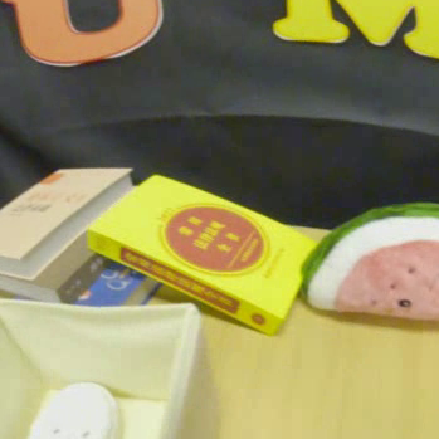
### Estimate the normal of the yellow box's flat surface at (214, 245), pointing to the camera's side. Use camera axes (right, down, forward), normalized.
[0.22, -0.73, -0.65]

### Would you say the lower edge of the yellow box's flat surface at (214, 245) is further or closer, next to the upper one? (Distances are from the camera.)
closer

